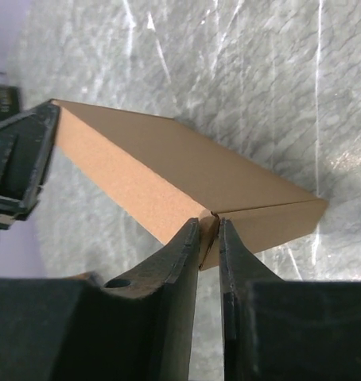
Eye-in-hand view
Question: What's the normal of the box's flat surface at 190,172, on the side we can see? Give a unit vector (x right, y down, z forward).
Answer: [0.27, -0.89, -0.36]

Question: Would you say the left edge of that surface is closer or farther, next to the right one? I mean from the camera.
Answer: Closer

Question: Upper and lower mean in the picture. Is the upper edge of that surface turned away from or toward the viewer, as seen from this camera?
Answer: Away

